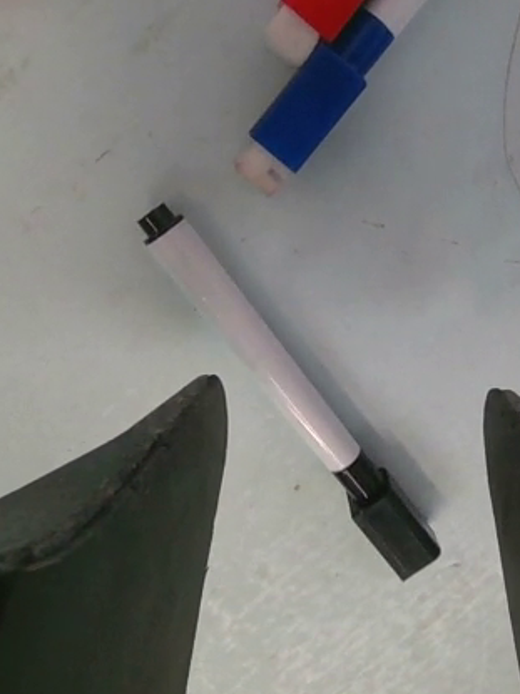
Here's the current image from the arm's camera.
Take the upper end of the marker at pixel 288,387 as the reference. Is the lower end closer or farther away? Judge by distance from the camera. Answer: farther away
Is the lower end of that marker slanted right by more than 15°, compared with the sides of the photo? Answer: yes
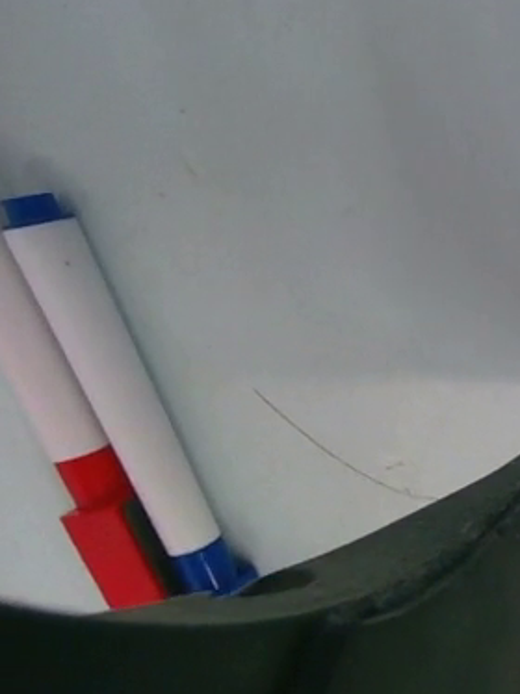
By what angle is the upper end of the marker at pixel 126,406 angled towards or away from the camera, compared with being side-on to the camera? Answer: towards by 4°
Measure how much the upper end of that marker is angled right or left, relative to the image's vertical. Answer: left by 27°
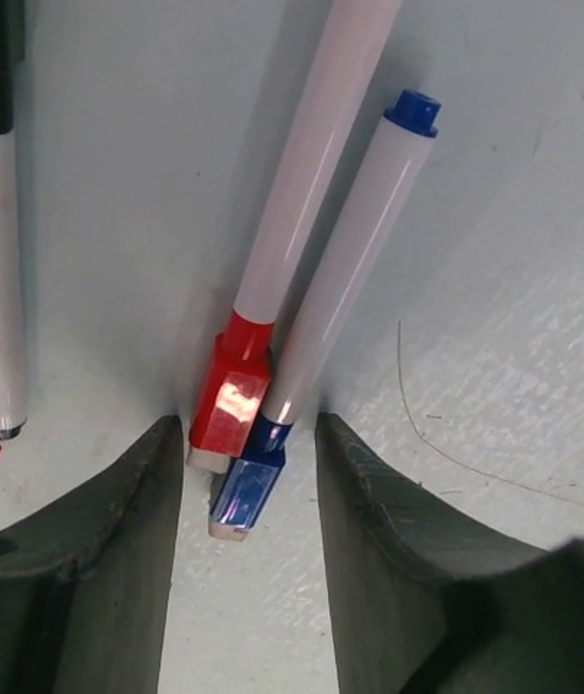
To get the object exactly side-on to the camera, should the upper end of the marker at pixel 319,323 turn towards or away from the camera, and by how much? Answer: turn it away from the camera by 30°
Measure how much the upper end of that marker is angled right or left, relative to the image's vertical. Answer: right by 24°
